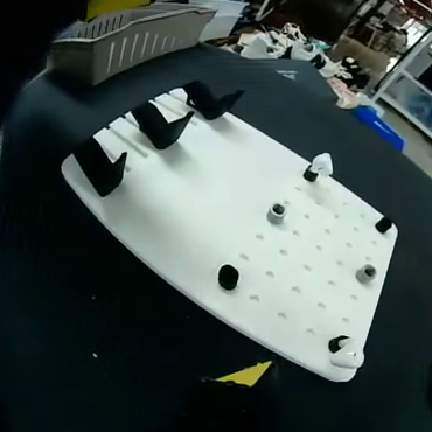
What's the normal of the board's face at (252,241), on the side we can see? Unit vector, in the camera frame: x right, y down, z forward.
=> [0.06, -0.58, -0.82]
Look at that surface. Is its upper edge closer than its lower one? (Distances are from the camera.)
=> No
